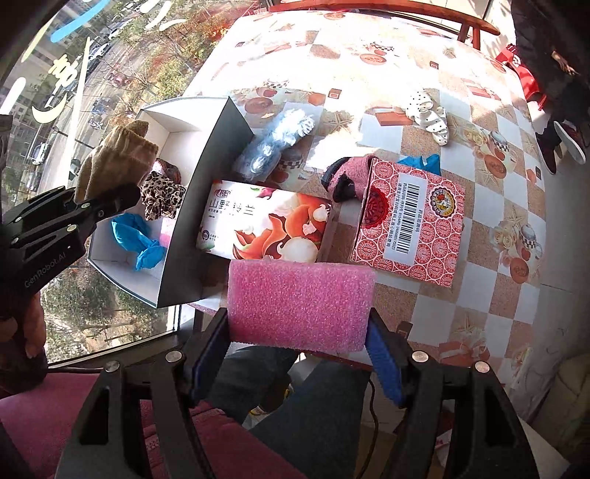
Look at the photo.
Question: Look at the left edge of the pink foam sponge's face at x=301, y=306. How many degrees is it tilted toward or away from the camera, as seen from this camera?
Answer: 3° away

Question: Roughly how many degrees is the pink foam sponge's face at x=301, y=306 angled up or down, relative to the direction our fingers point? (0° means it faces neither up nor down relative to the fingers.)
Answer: 15° up

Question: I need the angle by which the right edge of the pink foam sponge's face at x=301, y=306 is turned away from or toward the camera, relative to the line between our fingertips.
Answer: 4° toward

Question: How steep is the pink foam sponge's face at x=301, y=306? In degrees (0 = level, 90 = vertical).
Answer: 8°

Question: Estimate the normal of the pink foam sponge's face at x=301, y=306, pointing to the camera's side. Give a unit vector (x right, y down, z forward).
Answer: x=-0.08, y=-0.05, z=-1.00

